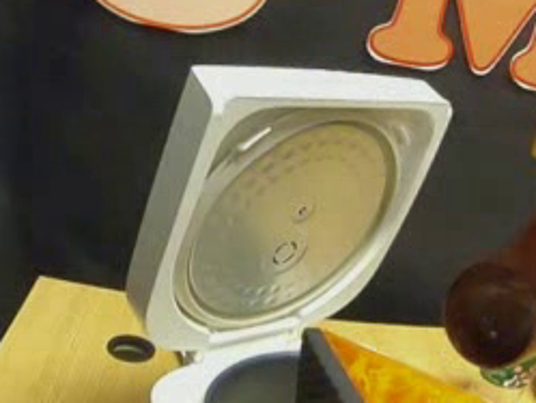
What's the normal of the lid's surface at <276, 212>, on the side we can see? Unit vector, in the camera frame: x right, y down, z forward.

[0.58, 0.52, -0.62]

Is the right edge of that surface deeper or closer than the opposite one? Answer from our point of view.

deeper

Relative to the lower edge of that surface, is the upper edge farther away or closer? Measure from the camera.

closer

